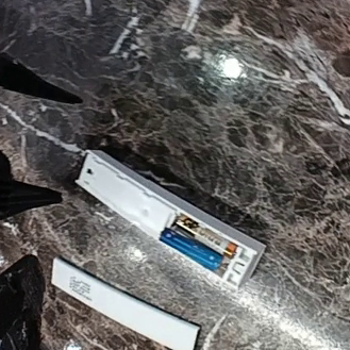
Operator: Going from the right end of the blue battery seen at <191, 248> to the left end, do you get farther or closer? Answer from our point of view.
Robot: farther
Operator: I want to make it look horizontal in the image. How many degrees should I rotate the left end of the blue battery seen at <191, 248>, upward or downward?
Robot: turn it 28 degrees down
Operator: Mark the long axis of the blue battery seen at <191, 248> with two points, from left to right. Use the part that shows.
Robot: <162, 233> and <221, 263>
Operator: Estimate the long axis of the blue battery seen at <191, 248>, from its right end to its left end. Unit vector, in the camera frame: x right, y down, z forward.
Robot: (-0.81, -0.38, 0.43)
